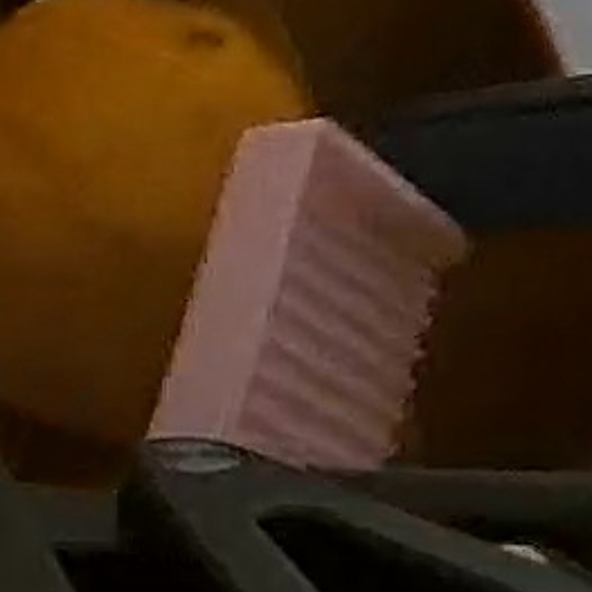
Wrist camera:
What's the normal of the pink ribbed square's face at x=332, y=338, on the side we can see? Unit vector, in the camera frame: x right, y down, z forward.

(0.80, -0.03, -0.60)

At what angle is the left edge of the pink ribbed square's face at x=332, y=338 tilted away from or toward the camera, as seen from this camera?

55 deg toward

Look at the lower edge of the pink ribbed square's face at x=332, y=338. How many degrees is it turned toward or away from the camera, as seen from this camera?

1 deg toward

